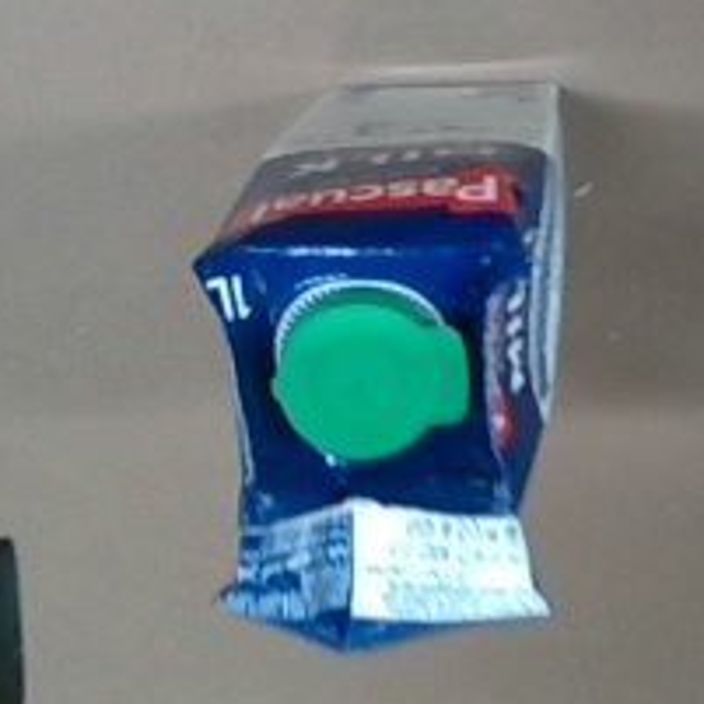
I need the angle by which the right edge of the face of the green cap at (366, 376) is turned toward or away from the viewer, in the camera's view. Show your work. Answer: Normal (right, down, forward): x=-0.03, y=0.29, z=-0.95
Result: toward by 1°
